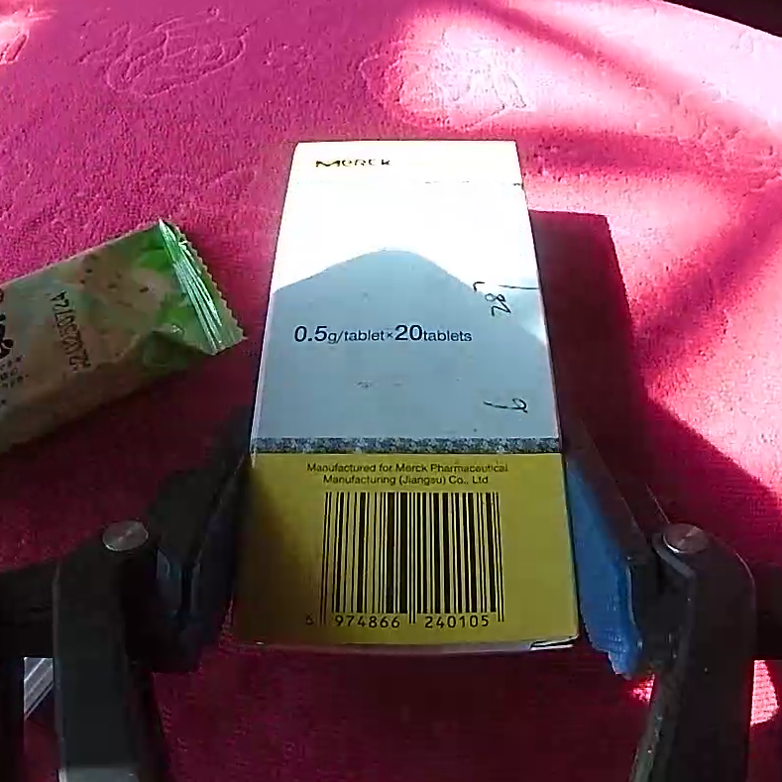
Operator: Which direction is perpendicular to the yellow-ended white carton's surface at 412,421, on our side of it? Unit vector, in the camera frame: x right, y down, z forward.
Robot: x=-0.03, y=-0.47, z=-0.88
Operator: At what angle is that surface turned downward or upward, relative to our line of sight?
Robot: 25° upward
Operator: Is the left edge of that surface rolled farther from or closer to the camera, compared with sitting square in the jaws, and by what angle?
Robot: 1° farther from the camera
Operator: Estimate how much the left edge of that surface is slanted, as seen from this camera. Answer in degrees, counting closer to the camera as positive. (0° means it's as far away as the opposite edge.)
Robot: 0
